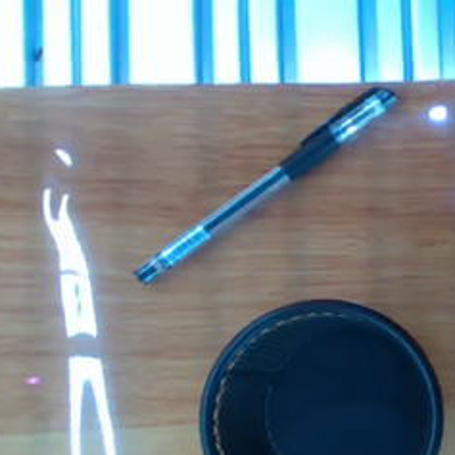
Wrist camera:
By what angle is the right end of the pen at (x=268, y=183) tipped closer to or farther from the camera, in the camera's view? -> 1 degree closer
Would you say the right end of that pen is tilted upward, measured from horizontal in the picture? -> yes
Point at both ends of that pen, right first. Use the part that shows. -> (x=391, y=90) and (x=140, y=280)
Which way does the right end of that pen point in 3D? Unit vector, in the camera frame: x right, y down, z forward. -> [0.78, -0.62, -0.08]
